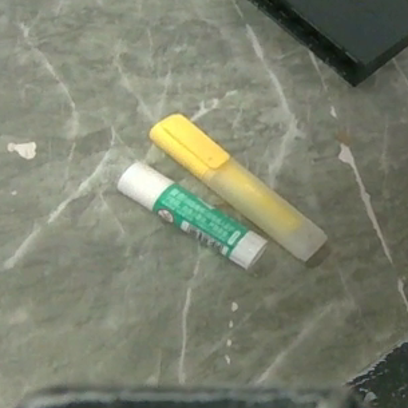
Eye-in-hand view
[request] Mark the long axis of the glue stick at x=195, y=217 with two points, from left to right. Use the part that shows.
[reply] x=125, y=172 and x=258, y=258
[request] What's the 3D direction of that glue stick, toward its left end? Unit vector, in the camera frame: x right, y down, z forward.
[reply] (-0.79, -0.57, 0.24)
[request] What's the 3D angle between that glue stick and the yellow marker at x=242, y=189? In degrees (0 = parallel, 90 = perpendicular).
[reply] 6°
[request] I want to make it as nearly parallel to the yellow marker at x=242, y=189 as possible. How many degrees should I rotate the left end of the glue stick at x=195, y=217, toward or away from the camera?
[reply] 0°
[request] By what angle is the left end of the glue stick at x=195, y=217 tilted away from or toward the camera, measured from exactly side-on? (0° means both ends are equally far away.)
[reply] away by 14°
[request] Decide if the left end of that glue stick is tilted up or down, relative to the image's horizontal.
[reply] up
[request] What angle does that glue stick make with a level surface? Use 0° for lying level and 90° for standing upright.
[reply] 0°
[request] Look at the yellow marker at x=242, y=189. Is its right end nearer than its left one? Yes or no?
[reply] yes
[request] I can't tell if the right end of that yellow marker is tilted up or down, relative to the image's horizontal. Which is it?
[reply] down
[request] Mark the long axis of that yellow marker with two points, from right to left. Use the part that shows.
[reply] x=317, y=250 and x=160, y=121
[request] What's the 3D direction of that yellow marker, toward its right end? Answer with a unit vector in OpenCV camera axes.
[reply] (0.72, 0.65, -0.23)
